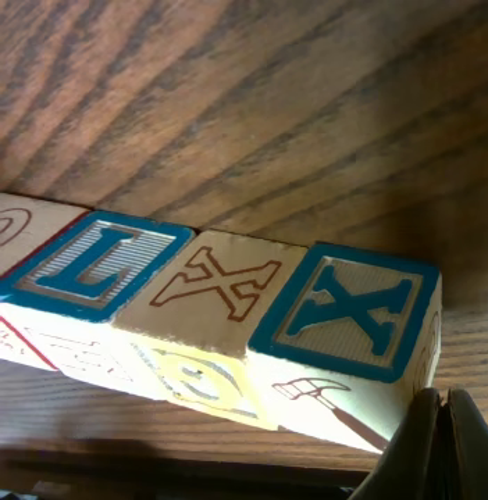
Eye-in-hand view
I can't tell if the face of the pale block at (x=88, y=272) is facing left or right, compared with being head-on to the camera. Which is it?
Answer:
Left.
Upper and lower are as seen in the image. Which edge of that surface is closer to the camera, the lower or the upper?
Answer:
Lower.
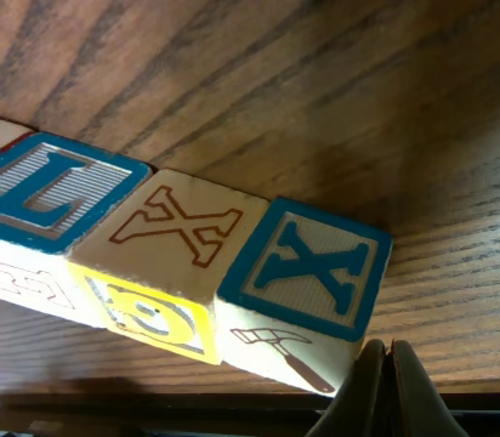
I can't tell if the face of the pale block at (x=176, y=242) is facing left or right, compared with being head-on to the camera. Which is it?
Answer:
Left.
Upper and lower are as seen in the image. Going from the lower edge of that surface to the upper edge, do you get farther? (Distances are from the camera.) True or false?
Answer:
True.
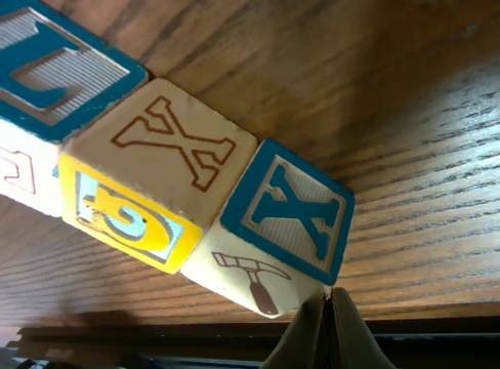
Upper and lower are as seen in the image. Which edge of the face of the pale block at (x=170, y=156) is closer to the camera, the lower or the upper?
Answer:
Lower.
